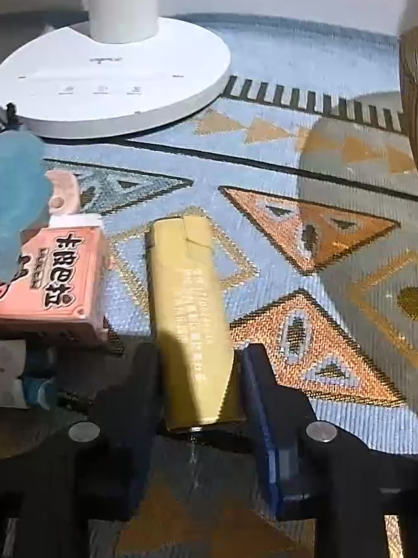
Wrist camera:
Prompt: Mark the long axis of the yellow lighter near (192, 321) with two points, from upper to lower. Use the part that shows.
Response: (175, 216) and (209, 426)

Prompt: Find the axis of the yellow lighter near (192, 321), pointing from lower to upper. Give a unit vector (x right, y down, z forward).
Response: [-0.16, -0.84, 0.51]

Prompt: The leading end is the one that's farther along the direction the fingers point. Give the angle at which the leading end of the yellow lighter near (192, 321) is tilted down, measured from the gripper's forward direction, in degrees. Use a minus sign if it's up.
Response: -40

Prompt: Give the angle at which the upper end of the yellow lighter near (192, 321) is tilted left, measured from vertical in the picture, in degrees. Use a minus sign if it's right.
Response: 9

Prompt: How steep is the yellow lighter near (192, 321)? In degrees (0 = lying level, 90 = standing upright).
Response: 1°

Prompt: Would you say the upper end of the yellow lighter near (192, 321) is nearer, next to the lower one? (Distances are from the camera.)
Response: no

